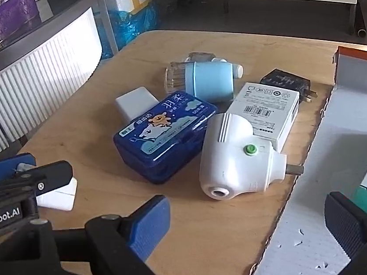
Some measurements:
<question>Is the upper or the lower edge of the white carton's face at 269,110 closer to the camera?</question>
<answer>Lower.</answer>
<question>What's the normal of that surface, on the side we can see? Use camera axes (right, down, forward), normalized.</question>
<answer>(-0.18, -0.73, -0.66)</answer>
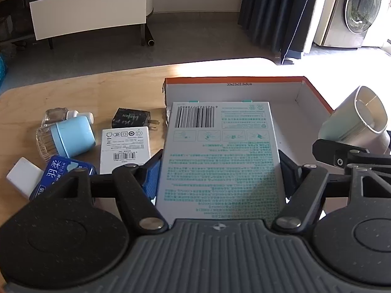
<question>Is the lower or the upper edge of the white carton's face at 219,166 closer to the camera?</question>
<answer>Lower.</answer>
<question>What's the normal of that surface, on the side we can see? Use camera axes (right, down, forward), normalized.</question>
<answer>(-0.07, -0.53, -0.84)</answer>
